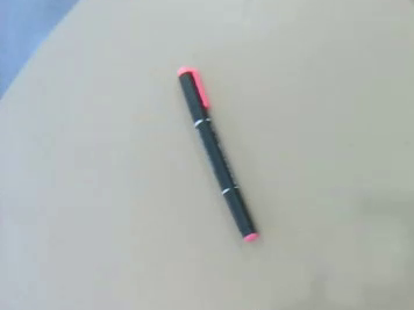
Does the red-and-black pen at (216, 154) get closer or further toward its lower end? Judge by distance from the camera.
closer

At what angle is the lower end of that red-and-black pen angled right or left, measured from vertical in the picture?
22° right

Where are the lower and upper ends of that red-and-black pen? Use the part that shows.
(252, 240) and (183, 67)

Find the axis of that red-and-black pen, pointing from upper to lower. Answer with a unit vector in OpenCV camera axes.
x=0.34, y=0.85, z=-0.39

